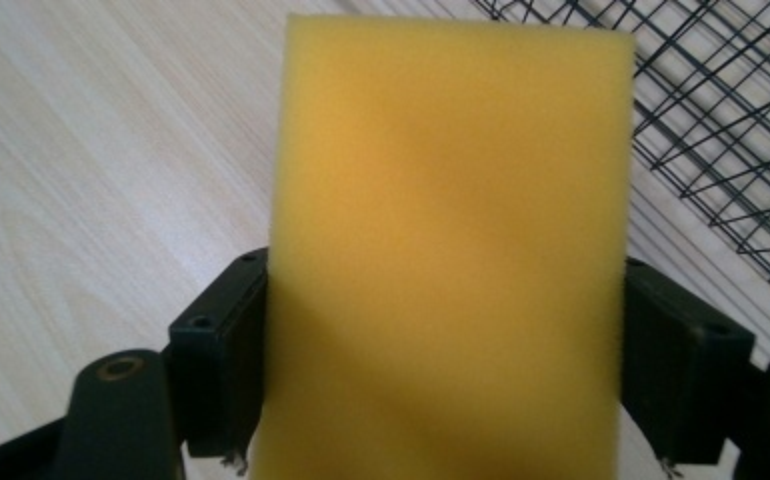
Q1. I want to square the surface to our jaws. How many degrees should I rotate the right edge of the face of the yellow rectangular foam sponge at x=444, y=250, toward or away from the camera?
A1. turn it away from the camera by 1 degree

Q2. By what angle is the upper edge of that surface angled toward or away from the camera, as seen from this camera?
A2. toward by 1 degree

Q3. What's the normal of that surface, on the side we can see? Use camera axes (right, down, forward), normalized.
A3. (-0.02, 0.00, -1.00)

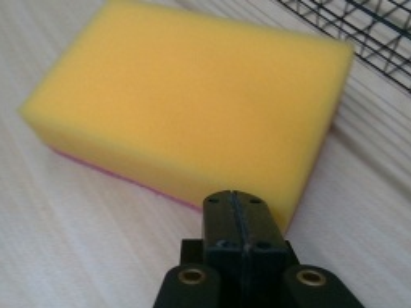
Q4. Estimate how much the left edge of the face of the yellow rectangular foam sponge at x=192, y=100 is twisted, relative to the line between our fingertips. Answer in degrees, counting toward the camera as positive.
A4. -6

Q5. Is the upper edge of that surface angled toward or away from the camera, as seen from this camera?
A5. away

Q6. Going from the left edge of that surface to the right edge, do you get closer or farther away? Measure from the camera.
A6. closer

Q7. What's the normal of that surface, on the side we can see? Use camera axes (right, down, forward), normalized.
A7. (-0.08, -0.50, -0.86)

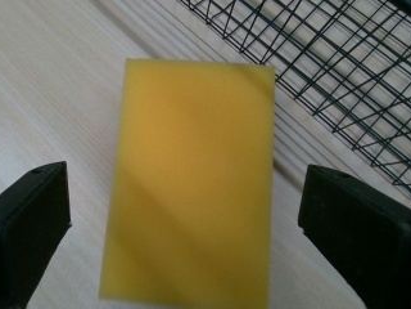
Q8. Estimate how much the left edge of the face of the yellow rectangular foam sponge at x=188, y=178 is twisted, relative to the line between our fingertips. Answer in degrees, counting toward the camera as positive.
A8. -5

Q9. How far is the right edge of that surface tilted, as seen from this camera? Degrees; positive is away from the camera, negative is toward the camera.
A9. 1

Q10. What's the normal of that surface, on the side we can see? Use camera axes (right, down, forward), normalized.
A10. (0.08, -0.18, -0.98)

